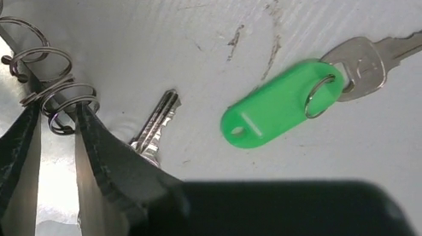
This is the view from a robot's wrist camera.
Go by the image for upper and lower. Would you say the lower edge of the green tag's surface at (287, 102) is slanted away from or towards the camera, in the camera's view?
away
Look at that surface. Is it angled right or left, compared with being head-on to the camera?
right
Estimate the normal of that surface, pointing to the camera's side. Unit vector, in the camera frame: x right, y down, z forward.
(0.23, 0.51, -0.83)
